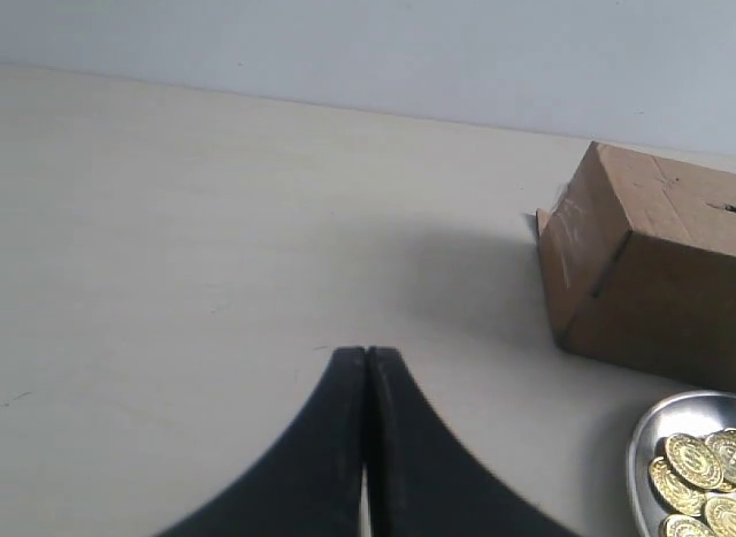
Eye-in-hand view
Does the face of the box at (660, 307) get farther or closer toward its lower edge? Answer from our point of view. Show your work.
Normal (right, down, forward): (-0.16, 0.59, -0.79)
Result: farther
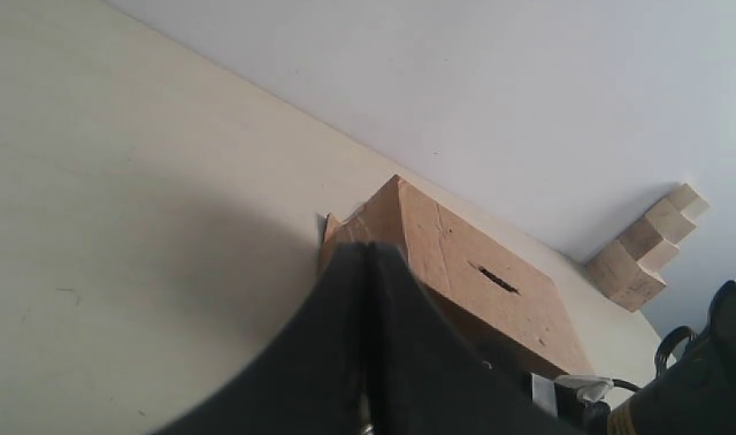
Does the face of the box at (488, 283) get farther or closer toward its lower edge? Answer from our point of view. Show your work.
Normal (right, down, forward): (0.60, -0.67, -0.44)
Result: closer
